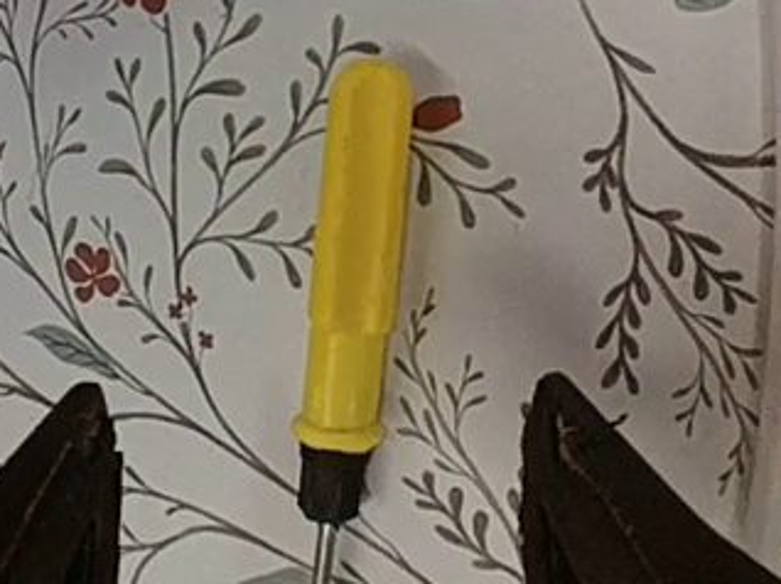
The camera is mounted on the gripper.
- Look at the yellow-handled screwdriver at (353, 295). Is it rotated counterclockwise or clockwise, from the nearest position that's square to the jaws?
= Clockwise.
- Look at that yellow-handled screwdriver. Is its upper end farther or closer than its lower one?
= Closer.
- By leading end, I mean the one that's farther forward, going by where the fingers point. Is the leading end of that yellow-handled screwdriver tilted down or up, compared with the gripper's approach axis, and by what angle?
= Up by 58 degrees.
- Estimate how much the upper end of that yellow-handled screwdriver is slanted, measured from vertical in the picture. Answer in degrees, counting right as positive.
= 6
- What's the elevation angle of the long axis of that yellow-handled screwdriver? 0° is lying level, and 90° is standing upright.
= 5 degrees.
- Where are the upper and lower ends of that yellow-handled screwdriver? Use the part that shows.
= (376, 59) and (326, 530)
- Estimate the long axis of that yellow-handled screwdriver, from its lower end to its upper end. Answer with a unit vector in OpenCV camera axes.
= x=0.10, y=-0.97, z=-0.22
